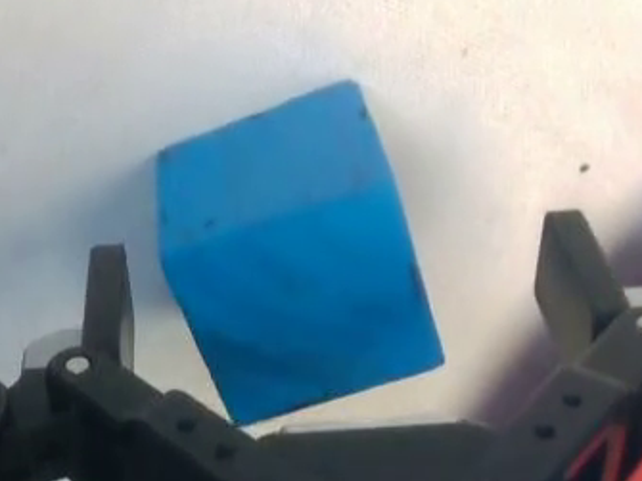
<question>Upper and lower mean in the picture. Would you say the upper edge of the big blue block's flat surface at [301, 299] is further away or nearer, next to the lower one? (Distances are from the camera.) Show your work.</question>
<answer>Normal (right, down, forward): (0.09, 0.47, -0.88)
Result: Nearer.</answer>
